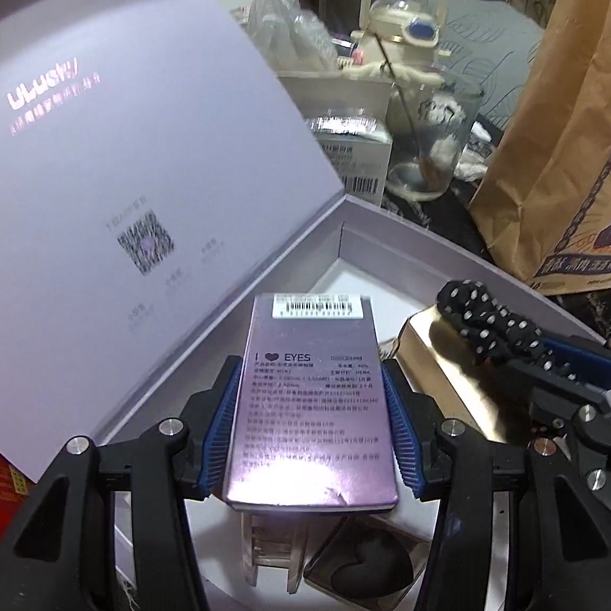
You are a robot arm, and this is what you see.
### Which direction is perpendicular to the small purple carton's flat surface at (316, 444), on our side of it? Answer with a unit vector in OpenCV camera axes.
[-0.08, -0.74, -0.67]

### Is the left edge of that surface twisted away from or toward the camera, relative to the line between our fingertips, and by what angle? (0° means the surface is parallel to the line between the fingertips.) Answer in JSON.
{"direction": "away", "degrees": 5}

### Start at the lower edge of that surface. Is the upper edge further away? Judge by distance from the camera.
Yes

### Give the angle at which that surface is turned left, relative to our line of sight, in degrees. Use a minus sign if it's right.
3

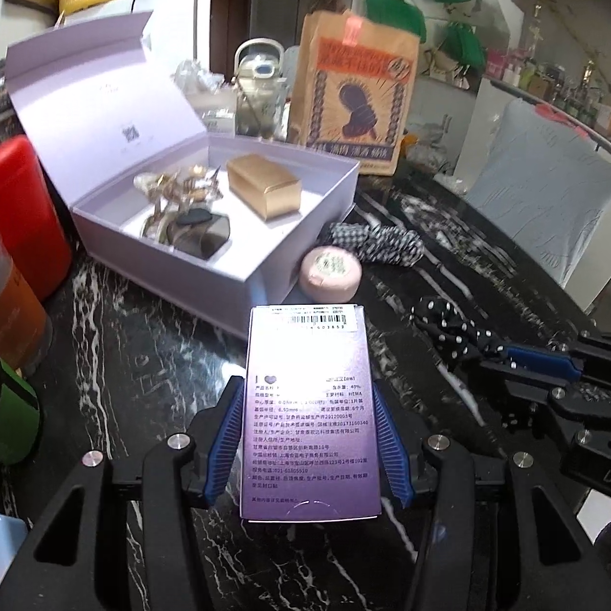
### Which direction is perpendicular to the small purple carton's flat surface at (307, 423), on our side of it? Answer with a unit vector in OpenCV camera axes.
[0.04, -0.54, -0.84]

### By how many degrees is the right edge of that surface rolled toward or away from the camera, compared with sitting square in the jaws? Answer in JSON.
{"direction": "away", "degrees": 1}

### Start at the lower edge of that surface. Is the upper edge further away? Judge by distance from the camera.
Yes

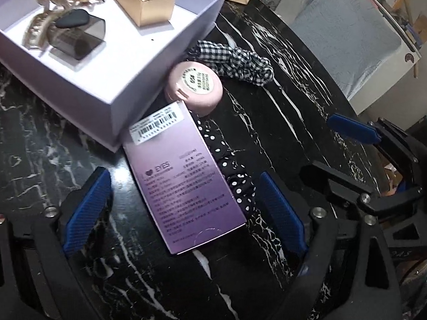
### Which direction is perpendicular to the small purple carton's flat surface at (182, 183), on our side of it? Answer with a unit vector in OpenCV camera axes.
[-0.03, -0.11, -0.99]

